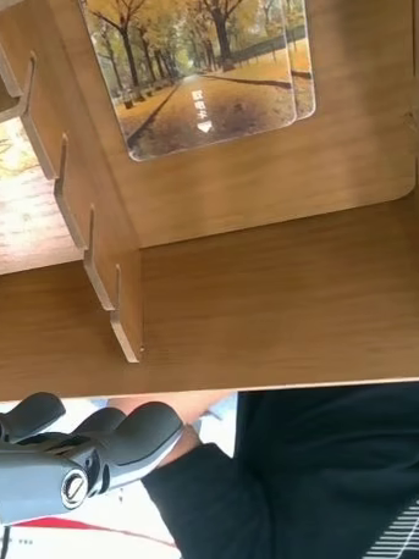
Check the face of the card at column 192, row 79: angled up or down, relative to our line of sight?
Down.
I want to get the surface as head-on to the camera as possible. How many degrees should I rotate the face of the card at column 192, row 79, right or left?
Turn it 3 degrees right.
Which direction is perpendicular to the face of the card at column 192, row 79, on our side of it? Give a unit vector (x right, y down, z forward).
[-0.05, 0.65, -0.75]
